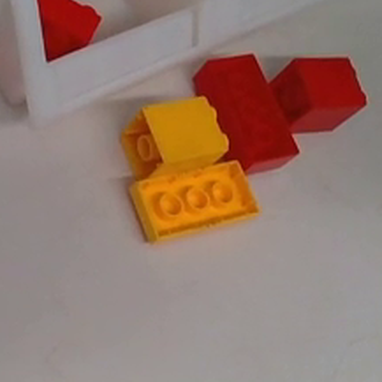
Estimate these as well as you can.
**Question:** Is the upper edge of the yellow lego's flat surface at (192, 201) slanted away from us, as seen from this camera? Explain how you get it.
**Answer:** Normal (right, down, forward): x=0.47, y=-0.35, z=-0.81
Result: yes

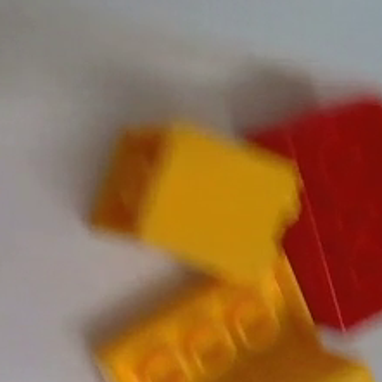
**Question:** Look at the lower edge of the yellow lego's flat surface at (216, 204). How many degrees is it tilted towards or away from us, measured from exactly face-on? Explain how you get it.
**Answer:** Normal (right, down, forward): x=0.51, y=0.05, z=-0.86
Result: 5° away

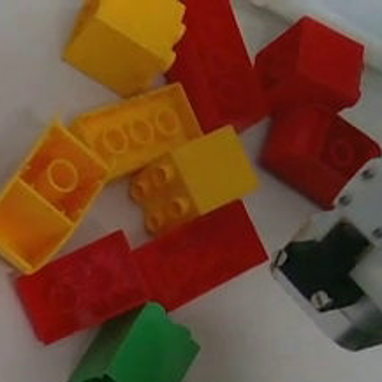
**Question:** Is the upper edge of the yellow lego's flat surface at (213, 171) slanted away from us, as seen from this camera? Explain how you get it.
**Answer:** Normal (right, down, forward): x=0.60, y=-0.35, z=-0.72
Result: yes

